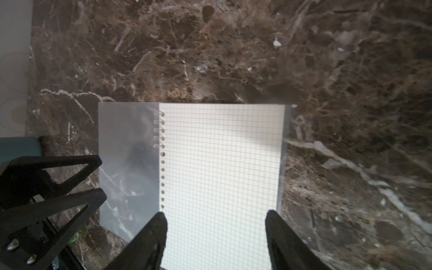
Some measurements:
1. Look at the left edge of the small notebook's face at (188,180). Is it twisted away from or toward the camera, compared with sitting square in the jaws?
Away
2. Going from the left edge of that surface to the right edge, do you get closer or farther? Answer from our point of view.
Closer
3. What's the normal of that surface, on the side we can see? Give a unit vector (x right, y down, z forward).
[-0.41, 0.06, -0.91]
